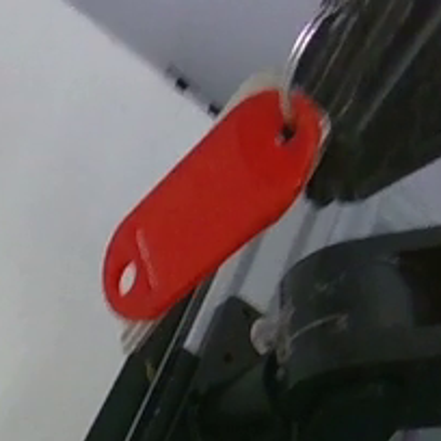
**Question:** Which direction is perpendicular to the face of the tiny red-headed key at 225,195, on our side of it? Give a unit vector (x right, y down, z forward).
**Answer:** (-0.59, -0.10, -0.80)

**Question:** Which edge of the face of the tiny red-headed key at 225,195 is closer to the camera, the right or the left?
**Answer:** Right.

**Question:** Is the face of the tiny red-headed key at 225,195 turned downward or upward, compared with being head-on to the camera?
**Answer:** Up.

